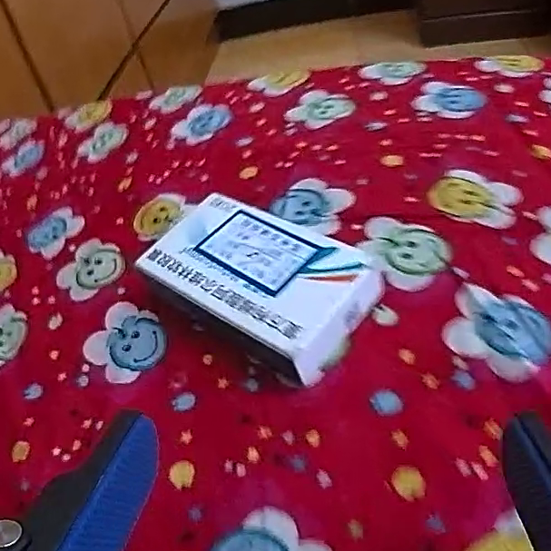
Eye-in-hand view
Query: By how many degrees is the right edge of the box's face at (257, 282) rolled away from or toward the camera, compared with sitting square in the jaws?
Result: 11° toward the camera
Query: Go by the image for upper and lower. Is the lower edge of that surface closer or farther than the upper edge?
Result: closer
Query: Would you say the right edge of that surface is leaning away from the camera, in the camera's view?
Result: no
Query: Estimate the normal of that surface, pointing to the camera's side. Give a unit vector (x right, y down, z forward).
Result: x=-0.26, y=-0.65, z=-0.71
